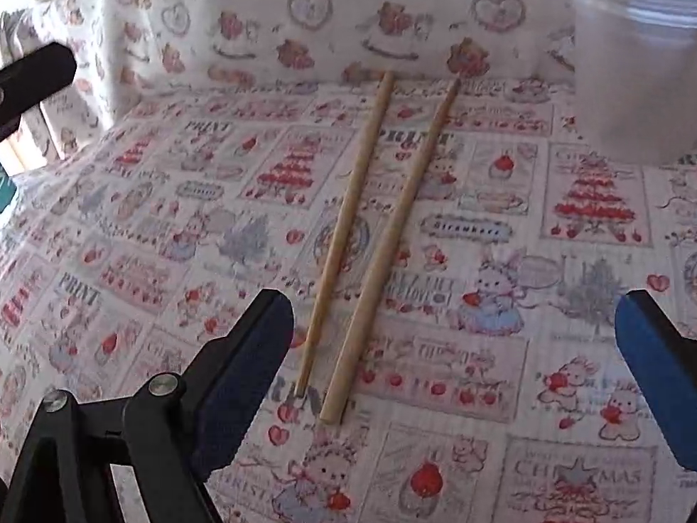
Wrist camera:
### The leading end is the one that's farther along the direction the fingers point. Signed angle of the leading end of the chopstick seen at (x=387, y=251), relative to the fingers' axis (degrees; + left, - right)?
-13

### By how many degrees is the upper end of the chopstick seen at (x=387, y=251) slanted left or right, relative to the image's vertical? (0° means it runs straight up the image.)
21 deg right.

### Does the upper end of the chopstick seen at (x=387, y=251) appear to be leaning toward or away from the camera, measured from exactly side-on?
Away.

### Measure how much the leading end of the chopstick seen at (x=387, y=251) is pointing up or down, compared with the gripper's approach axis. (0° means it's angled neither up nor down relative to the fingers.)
27 deg up.

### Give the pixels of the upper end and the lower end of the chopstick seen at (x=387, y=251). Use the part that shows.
(x=454, y=78) and (x=325, y=423)

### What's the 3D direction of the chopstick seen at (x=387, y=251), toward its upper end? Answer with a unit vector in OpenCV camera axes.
(0.35, -0.78, 0.51)

